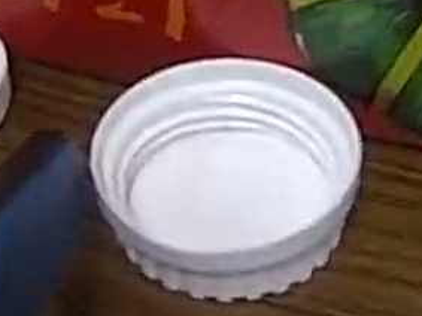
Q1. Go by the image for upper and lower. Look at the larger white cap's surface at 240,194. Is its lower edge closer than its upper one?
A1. yes

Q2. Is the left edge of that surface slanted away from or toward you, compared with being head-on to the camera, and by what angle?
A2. 4 degrees away from me

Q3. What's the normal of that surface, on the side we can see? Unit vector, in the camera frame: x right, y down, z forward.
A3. [-0.07, -0.59, -0.81]

